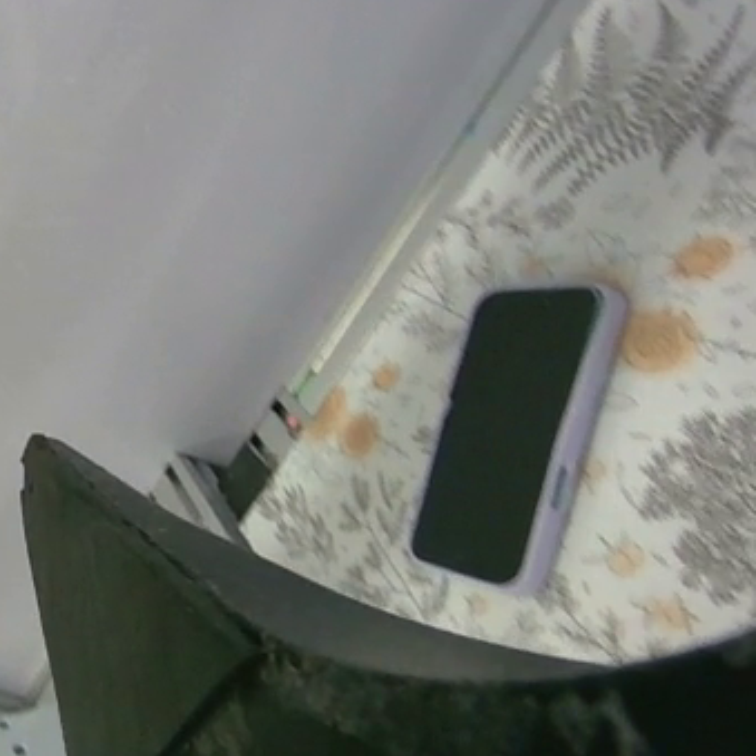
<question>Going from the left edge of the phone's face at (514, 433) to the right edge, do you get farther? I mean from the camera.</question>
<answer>no</answer>
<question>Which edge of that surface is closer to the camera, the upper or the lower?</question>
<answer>lower</answer>
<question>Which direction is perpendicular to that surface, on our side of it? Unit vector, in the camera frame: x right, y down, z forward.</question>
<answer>[-0.73, -0.29, -0.62]</answer>
